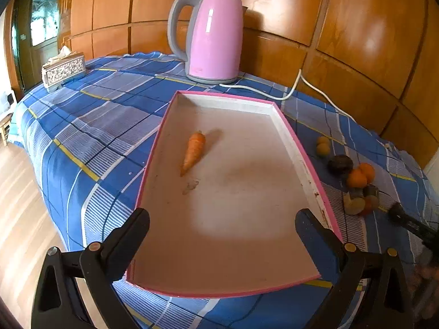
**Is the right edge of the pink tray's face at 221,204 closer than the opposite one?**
No.

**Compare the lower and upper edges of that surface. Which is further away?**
Upper.

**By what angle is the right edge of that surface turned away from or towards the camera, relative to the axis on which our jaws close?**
8 deg away.

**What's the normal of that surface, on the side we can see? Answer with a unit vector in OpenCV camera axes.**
x=0.14, y=-0.68, z=-0.72

